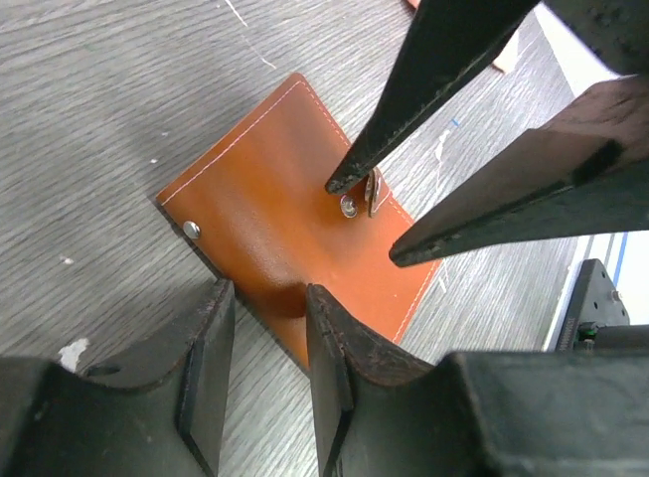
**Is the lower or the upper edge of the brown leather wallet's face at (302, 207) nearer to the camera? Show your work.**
Normal (right, down, forward): (0.55, -0.13, -0.83)
Result: the lower edge

